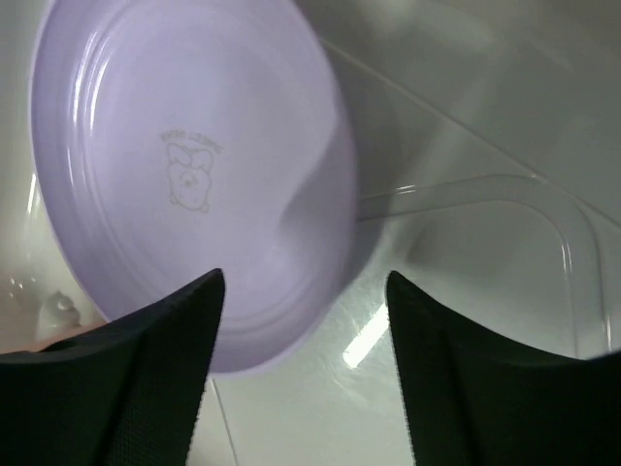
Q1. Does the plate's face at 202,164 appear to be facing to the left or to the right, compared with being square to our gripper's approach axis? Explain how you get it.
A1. Normal (right, down, forward): [-0.46, 0.24, -0.85]
Fingers: [0.02, -0.77, 0.64]
Result: to the left

